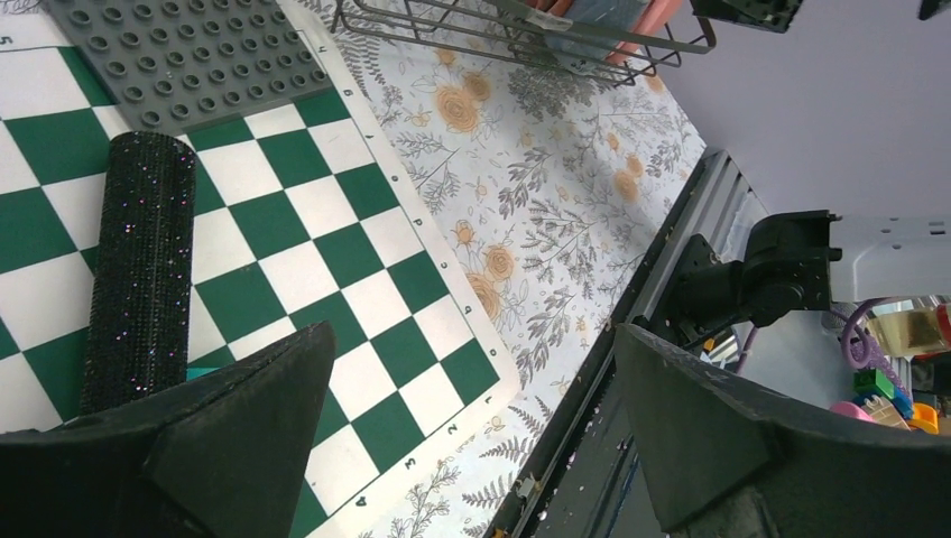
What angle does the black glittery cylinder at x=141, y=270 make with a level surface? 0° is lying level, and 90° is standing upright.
0°.
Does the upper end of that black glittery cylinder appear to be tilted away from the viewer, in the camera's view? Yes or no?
Yes.
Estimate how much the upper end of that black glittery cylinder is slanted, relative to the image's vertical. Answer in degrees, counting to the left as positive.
-5
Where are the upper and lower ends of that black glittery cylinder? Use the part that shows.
x=154, y=132 and x=130, y=411
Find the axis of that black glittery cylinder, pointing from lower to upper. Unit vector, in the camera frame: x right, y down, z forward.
x=-0.12, y=-0.95, z=0.30
